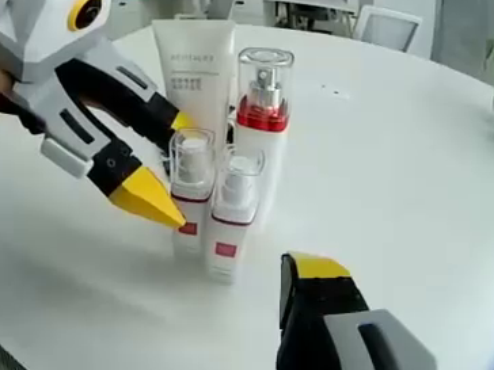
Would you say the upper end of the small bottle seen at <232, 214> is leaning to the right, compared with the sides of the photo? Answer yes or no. Yes.
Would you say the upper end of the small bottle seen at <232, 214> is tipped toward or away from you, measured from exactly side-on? Toward me.
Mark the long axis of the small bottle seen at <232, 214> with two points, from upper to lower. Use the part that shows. <245, 146> and <214, 280>
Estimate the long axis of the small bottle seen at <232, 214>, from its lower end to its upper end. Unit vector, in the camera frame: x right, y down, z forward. [0.17, -0.80, -0.57]
